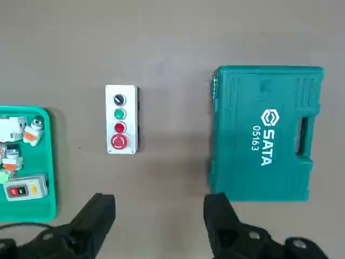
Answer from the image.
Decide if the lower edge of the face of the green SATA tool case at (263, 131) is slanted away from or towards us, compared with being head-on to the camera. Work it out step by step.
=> Normal (right, down, forward): [-0.01, 0.17, -0.99]
Result: Away
